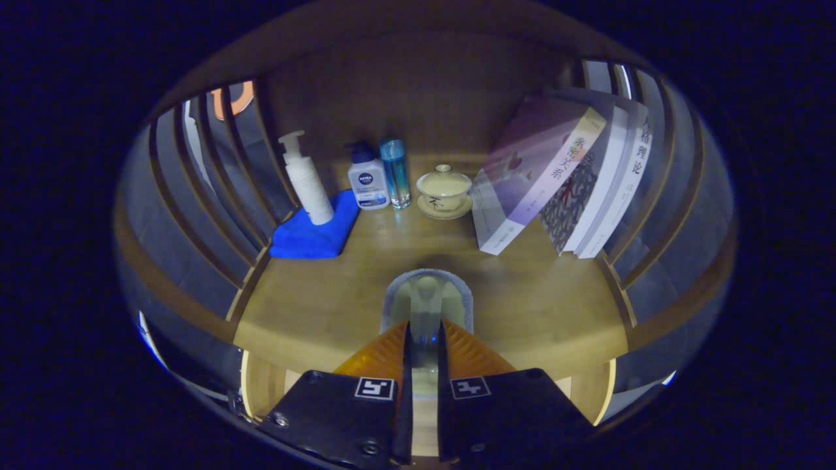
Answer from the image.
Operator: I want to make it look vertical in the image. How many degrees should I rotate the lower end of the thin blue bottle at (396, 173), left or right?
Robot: Turn it 10° left
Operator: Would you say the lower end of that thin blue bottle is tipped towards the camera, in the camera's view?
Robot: No
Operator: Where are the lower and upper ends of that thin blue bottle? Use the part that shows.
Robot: (403, 208) and (390, 138)
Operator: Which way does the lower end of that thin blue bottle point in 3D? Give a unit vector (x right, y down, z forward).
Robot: (0.08, 0.64, 0.76)
